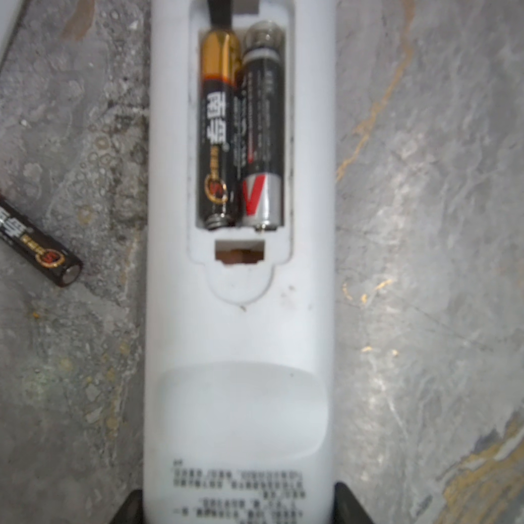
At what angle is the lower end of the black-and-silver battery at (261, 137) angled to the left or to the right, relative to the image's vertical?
1° right

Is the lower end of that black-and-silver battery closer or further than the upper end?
closer

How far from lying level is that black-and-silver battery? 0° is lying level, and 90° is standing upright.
8°

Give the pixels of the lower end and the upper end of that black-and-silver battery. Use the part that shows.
(263, 230) and (260, 22)

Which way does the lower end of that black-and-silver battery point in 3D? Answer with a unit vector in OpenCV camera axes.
(0.02, 0.98, -0.21)

